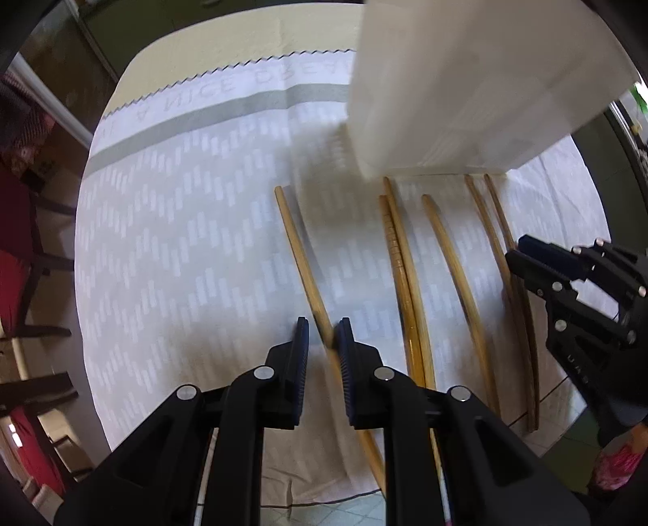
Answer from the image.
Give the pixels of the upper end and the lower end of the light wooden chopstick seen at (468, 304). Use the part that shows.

(422, 195) and (495, 417)

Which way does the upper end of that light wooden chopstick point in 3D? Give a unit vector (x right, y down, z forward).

x=-0.39, y=-0.92, z=0.12

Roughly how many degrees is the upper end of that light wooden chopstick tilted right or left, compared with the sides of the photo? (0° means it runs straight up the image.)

18 degrees left

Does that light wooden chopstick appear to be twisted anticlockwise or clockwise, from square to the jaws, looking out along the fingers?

Anticlockwise

